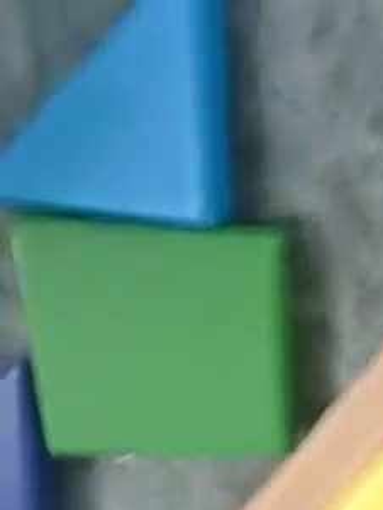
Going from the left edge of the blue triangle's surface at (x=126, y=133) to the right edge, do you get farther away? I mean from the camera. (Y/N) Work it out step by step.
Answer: Normal (right, down, forward): [-0.41, 0.19, -0.89]
Result: N
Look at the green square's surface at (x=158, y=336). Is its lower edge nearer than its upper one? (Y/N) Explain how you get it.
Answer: Normal (right, down, forward): [-0.31, 0.25, -0.92]
Result: N
